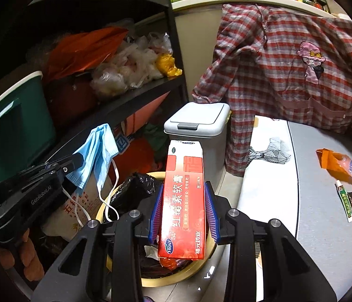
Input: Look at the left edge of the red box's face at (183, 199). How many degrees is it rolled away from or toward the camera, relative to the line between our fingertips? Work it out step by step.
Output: Normal (right, down, forward): x=0.01, y=-0.63, z=-0.77
Line between the fingertips: x=1.00, y=0.00, z=-0.05
Result: 3° toward the camera
